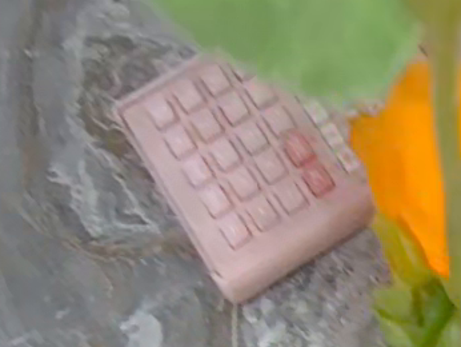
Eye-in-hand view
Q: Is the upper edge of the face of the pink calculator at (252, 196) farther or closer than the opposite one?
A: Farther
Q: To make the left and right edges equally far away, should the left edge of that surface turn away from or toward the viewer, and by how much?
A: Turn it 22 deg toward the viewer
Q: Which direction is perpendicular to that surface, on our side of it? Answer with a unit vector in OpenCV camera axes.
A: (-0.32, -0.58, -0.75)
